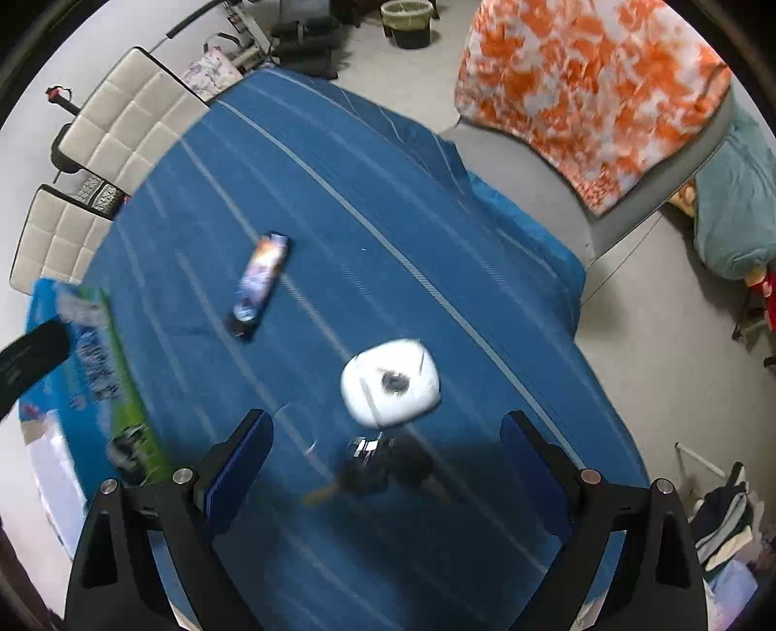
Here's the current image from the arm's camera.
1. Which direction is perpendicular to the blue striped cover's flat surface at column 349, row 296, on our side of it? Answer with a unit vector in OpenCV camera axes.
[-0.17, -0.13, -0.98]
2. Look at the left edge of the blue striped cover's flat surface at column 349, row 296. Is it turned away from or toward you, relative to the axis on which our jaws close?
Away from me.
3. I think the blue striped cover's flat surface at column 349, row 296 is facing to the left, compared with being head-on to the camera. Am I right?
Yep.
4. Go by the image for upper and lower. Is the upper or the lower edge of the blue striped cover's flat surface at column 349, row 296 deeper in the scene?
The upper edge.
